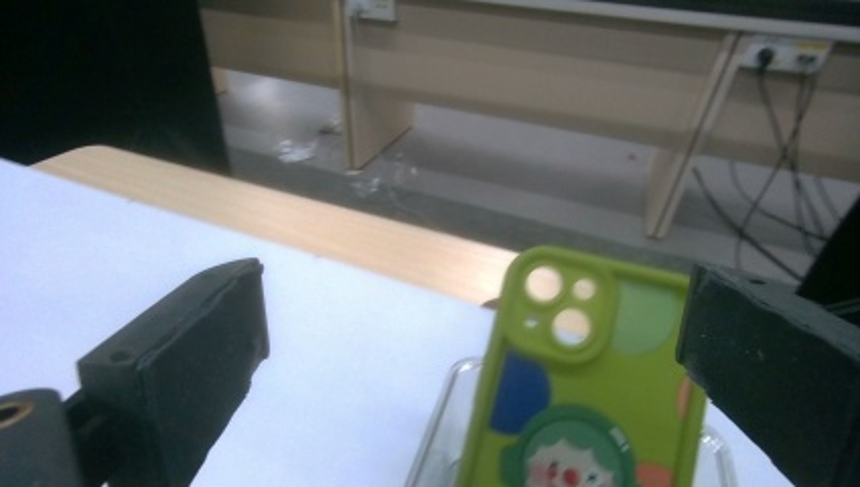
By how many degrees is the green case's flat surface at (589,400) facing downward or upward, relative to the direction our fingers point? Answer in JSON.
{"direction": "up", "degrees": 31}
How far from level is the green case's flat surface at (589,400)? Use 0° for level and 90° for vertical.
42°
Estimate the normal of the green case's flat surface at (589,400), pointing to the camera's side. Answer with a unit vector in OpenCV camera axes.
[-0.18, -0.22, -0.96]
